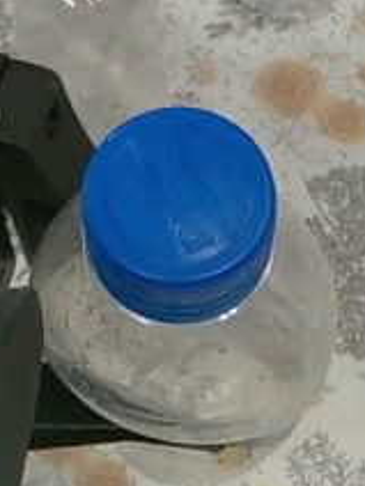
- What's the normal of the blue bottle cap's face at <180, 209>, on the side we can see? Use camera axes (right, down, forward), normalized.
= (0.01, -0.27, -0.96)
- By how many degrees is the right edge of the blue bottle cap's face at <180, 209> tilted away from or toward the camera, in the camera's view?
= 0°.
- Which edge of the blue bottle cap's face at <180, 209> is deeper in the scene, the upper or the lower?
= The upper edge.
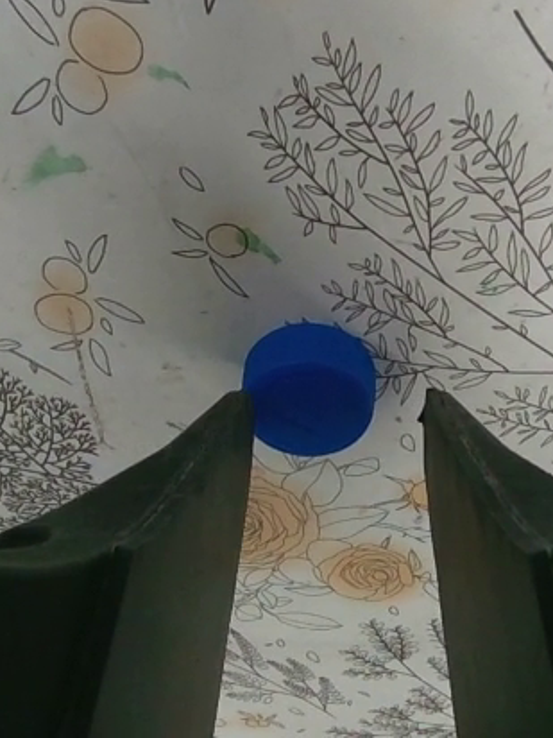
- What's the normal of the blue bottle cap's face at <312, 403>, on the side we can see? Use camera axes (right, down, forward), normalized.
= (-0.08, 0.60, -0.79)
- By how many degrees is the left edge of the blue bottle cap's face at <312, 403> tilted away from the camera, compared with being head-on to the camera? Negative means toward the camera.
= 3
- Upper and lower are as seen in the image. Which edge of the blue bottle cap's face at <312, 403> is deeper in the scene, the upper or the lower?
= The lower edge.
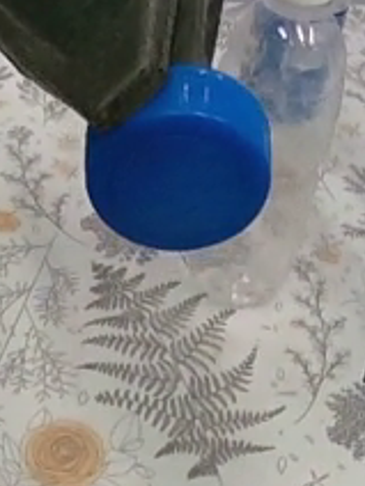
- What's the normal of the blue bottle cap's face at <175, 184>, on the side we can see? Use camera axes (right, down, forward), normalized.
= (-0.07, 0.61, -0.79)
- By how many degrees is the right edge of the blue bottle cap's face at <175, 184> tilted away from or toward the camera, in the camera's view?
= Toward the camera by 5°.
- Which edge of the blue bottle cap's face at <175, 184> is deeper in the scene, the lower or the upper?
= The lower edge.
